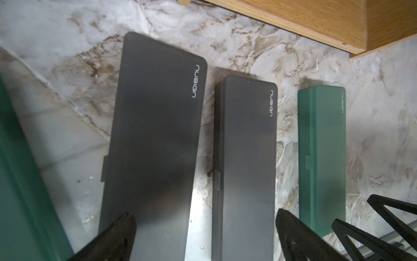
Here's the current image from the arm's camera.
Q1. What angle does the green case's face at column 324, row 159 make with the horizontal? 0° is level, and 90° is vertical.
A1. 1°

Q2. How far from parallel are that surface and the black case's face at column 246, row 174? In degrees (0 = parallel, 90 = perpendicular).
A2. 0°

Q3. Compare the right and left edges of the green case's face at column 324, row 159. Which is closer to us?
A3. the left edge

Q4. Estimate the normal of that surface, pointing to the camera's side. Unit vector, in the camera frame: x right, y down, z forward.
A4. x=0.38, y=0.00, z=-0.92

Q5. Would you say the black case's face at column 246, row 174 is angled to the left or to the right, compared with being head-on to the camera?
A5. to the right

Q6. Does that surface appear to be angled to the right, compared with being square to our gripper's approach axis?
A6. yep

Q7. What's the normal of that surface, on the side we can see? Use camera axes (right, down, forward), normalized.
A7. x=0.38, y=-0.01, z=-0.93

